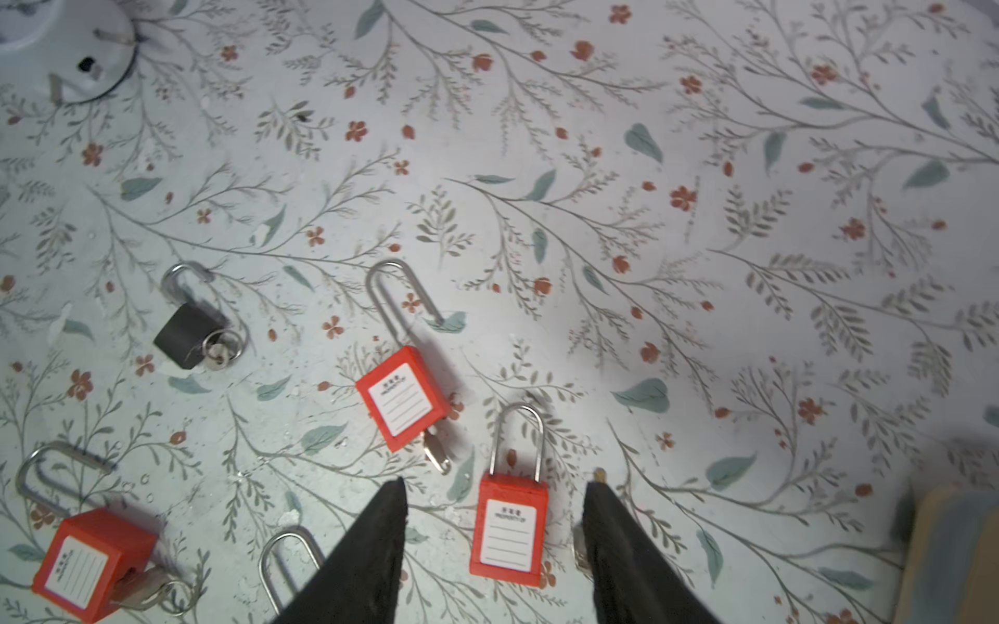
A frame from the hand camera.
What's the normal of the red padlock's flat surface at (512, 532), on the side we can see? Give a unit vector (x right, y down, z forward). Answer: (-0.05, -0.15, -0.99)
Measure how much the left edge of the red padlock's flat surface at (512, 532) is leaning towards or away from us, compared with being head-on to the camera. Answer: 1° away from us
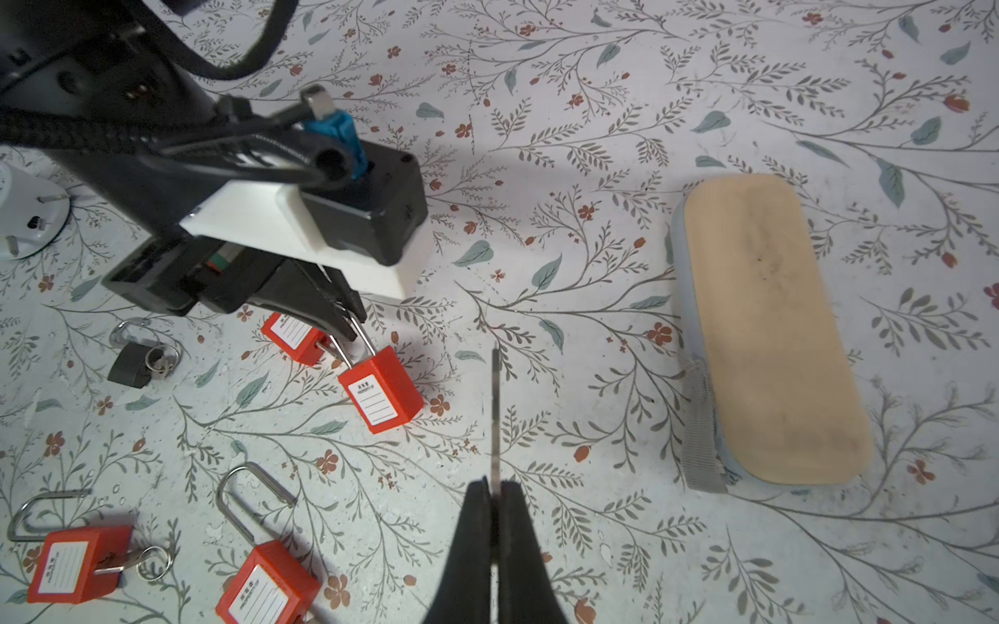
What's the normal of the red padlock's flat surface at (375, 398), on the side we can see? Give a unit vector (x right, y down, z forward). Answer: (-0.30, 0.35, -0.89)
